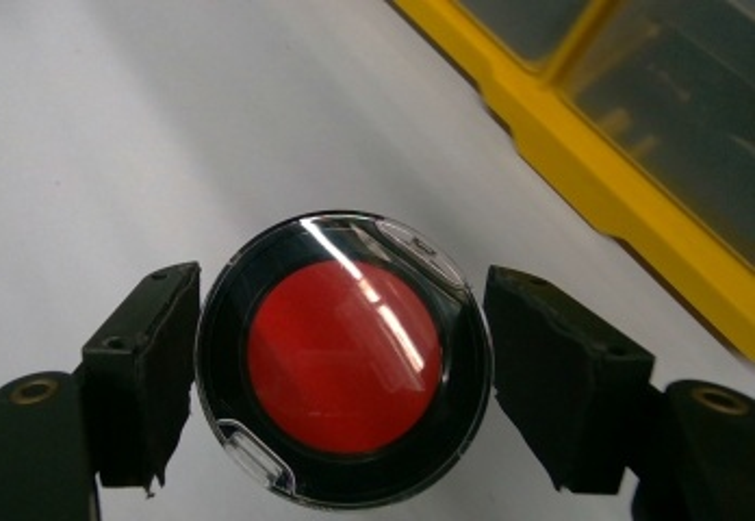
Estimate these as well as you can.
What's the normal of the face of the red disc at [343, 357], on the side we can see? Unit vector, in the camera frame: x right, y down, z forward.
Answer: [0.12, -0.30, -0.95]
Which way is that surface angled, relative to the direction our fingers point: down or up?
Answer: up
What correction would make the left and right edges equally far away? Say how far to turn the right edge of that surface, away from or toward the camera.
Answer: turn it toward the camera by 3°
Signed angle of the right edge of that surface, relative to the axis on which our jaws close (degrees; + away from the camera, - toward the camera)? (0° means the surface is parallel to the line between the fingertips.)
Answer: -3
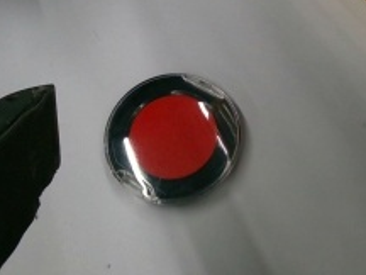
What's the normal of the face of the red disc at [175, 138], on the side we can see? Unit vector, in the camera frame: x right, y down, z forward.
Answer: [-0.15, -0.36, -0.92]
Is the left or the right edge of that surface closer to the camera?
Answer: right
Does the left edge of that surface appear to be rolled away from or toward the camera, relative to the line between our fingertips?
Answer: away
